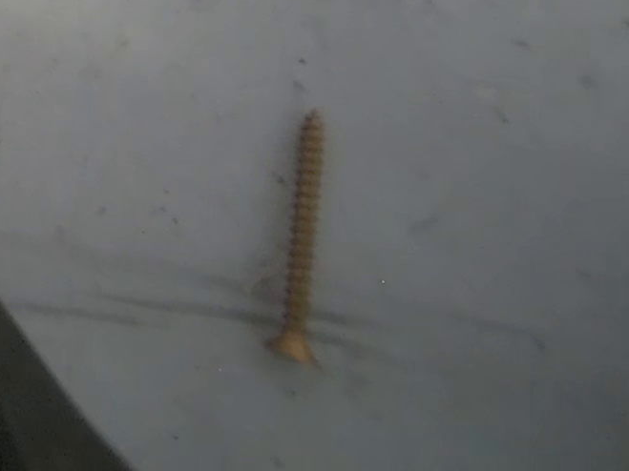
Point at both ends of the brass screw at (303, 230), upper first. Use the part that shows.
(314, 110) and (291, 361)

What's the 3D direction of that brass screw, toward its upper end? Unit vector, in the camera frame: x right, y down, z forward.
x=0.21, y=-0.98, z=0.06

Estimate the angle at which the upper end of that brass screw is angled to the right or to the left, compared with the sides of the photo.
5 deg right.

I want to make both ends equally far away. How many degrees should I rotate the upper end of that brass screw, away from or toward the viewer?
Turn it 3 deg toward the viewer.

